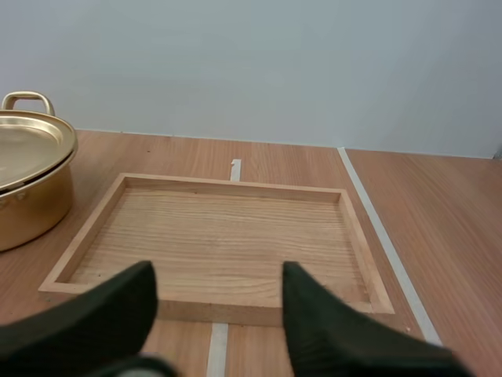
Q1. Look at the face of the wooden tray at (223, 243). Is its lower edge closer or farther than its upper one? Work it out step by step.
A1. Normal (right, down, forward): x=0.07, y=-0.81, z=-0.58
Result: closer

